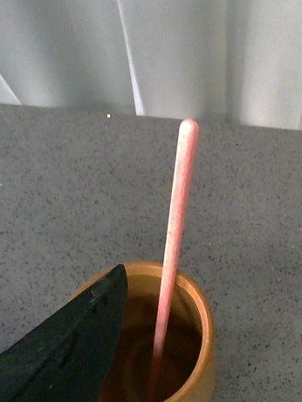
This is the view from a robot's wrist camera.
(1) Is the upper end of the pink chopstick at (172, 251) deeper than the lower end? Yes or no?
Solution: No
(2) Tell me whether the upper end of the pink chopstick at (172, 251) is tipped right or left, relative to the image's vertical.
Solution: Right
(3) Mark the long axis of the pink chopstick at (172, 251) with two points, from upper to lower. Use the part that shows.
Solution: (192, 119) and (150, 401)
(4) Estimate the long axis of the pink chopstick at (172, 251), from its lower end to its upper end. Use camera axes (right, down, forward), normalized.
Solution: (0.09, -0.88, -0.46)
